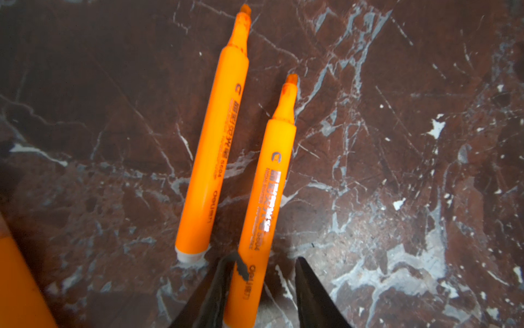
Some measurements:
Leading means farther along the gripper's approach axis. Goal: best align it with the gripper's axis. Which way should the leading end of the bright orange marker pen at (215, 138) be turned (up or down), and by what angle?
turn it 61° down
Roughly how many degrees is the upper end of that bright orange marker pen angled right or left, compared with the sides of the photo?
13° right
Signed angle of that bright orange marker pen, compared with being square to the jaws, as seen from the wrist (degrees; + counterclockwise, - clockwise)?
-15
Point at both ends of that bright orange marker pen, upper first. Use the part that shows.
(246, 5) and (186, 263)
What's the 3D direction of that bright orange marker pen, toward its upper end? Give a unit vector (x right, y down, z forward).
[0.23, -0.97, 0.05]
